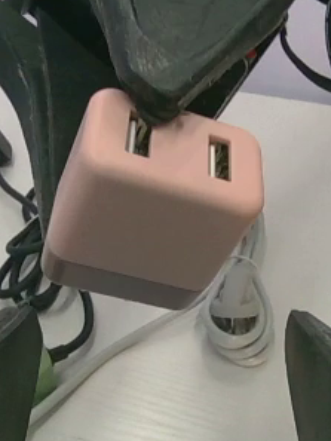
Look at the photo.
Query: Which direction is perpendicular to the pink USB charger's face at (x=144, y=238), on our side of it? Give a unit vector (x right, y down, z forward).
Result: x=-0.04, y=0.72, z=-0.70
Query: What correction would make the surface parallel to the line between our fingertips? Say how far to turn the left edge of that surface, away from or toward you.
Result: turn it 1 deg toward me
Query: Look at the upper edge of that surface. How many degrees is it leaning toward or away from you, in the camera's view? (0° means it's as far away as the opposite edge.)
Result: 48 deg toward
